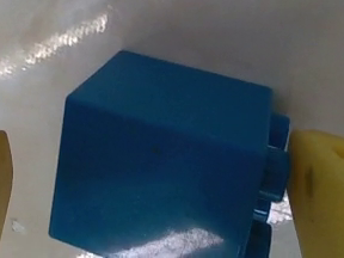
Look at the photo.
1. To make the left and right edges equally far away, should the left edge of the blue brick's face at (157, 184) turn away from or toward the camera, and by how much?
turn it toward the camera by 16 deg
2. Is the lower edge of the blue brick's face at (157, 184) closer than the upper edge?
no
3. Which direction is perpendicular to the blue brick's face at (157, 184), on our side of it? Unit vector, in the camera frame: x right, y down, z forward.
(-0.21, 0.41, -0.89)
